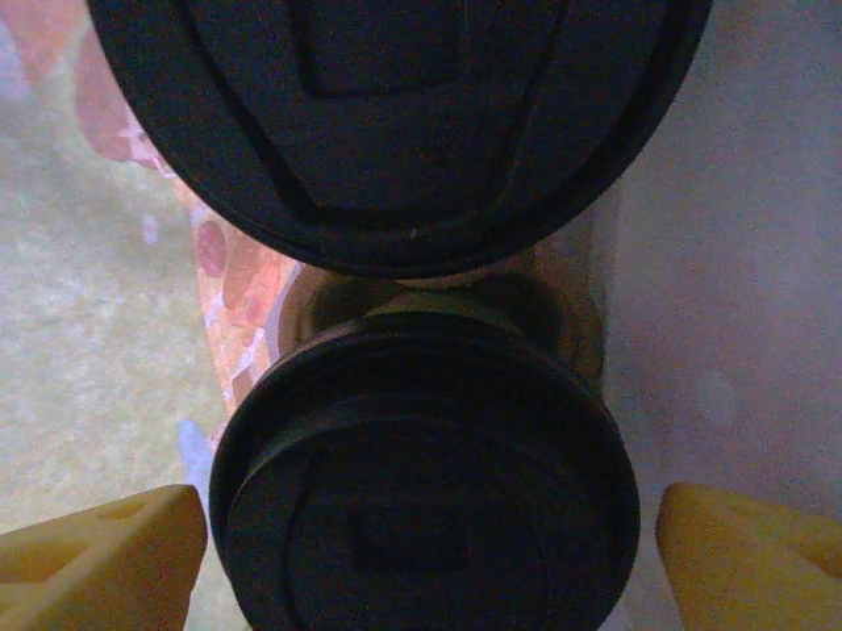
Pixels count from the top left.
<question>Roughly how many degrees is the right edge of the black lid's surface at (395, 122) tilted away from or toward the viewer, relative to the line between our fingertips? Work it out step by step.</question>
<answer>Normal (right, down, forward): x=-0.07, y=0.40, z=-0.91
Line between the fingertips: x=1.00, y=-0.01, z=-0.01
Result: Toward by 3°</answer>
